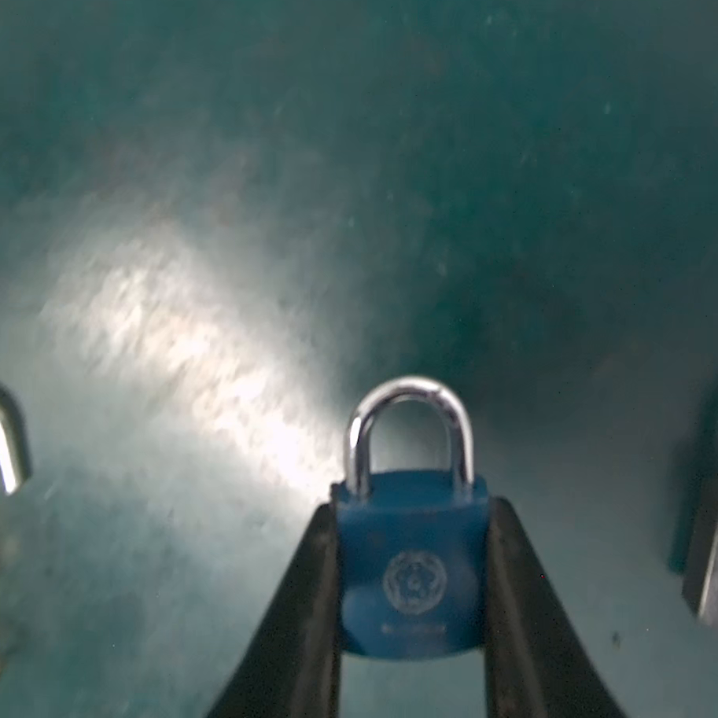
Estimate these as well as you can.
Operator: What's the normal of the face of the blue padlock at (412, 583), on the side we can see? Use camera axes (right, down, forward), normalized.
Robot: x=-0.03, y=0.12, z=-0.99
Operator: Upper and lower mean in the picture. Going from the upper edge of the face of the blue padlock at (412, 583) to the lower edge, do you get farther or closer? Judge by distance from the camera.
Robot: Farther.
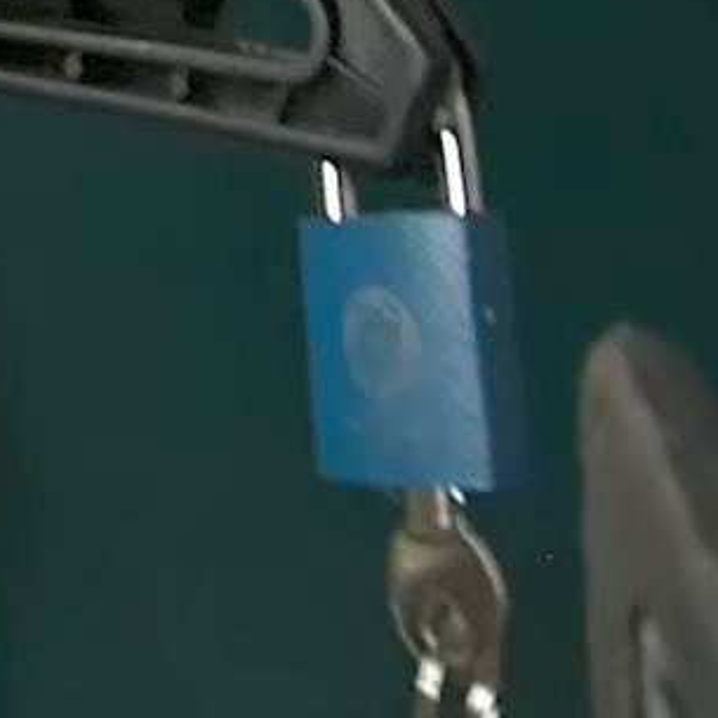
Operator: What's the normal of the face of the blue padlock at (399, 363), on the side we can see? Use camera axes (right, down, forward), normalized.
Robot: x=-0.58, y=0.13, z=-0.81
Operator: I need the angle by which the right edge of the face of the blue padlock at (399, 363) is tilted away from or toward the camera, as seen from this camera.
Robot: Toward the camera by 34°.
